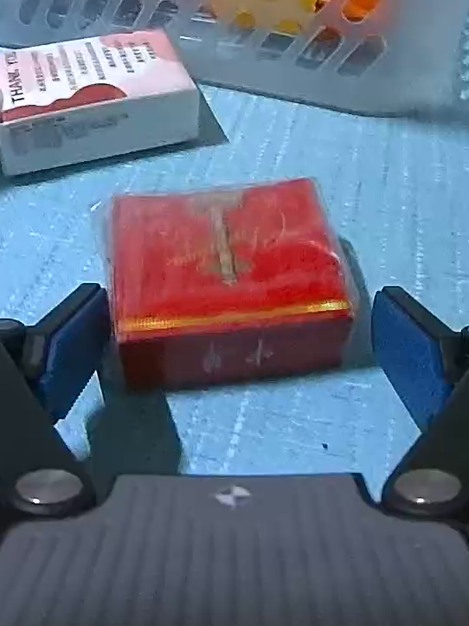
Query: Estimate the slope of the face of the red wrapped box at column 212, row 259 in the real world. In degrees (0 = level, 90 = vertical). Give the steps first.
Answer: Normal (right, down, forward): [0.00, -0.59, -0.81]
Up: [0.01, -0.63, -0.78]
Result: 2 degrees
